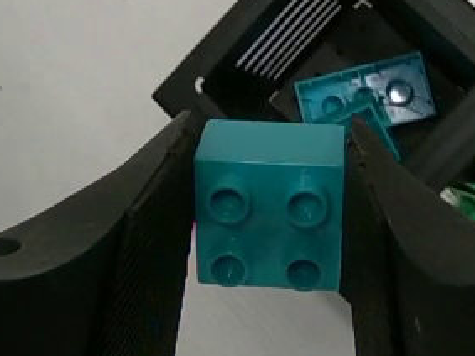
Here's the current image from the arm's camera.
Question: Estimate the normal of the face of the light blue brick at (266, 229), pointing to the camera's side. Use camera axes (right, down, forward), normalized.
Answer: [-0.09, 0.38, -0.92]

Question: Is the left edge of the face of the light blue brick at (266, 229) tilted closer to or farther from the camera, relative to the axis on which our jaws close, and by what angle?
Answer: 0°.

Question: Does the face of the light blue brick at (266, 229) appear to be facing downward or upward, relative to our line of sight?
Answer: Down.

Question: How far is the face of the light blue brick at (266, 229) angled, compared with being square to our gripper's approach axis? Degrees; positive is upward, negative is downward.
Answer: 39

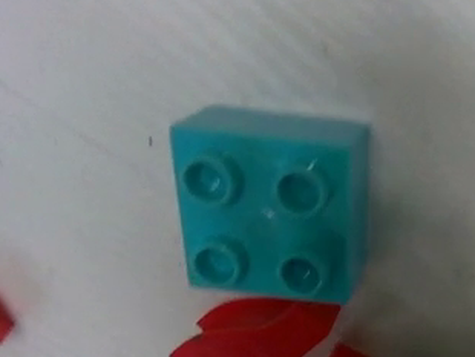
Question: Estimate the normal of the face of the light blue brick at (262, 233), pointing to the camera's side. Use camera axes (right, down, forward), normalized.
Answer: [-0.35, 0.27, -0.90]

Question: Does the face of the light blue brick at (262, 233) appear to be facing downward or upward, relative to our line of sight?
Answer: Down.

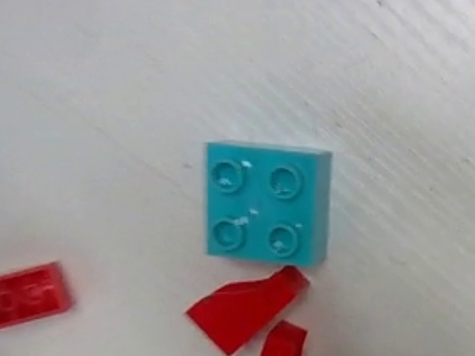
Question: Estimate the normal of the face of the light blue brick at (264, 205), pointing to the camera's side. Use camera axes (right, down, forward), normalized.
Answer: [-0.31, 0.08, -0.95]

